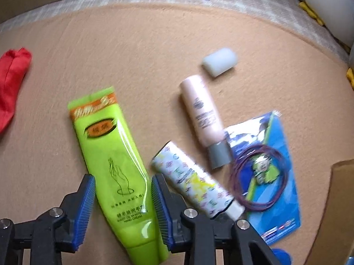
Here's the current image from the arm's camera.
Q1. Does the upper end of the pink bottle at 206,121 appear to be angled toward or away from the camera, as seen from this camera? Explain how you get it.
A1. Ends: upper 187,77; lower 222,165
Axis, lower to upper (right, down, forward): x=-0.35, y=-0.93, z=0.14
Result: away

